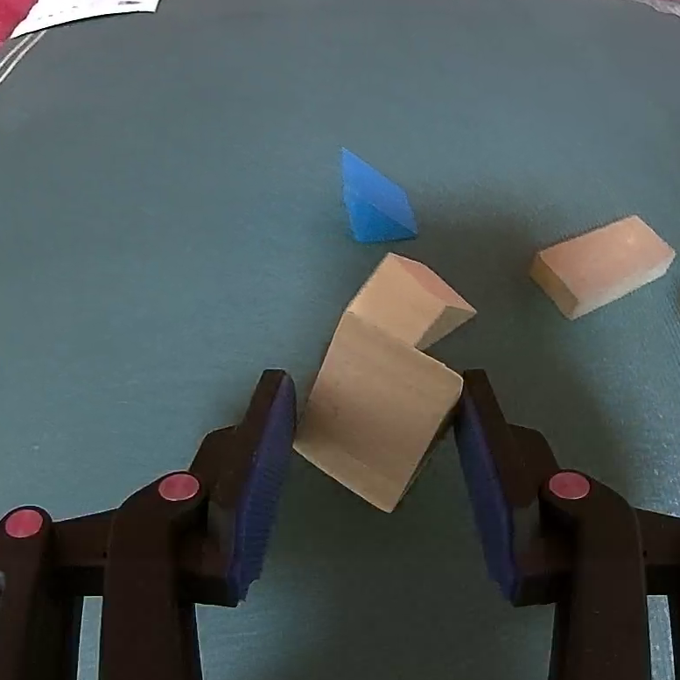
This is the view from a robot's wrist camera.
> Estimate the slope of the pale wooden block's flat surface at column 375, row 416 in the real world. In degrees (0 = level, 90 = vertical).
54 deg
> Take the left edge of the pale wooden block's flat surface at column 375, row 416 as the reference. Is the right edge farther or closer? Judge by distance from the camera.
closer
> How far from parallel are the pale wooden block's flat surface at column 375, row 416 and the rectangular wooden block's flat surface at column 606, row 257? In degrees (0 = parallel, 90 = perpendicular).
51 deg
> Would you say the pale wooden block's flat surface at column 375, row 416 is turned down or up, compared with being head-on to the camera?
down
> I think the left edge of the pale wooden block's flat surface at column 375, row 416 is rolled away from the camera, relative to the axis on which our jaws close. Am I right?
yes
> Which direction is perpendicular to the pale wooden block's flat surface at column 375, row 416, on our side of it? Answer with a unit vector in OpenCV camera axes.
x=-0.47, y=0.21, z=-0.86
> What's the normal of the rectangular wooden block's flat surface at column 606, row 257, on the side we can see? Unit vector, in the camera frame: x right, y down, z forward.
x=0.01, y=-0.51, z=-0.86
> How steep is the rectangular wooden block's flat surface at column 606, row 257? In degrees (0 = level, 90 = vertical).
5 deg
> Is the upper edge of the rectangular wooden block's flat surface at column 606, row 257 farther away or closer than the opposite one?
farther away
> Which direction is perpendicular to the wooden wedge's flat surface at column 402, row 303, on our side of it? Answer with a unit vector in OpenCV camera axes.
x=-0.59, y=-0.03, z=-0.80
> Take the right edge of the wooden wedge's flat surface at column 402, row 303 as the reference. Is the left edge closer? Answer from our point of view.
no
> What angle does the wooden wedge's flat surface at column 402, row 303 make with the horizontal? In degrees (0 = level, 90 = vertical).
47 deg
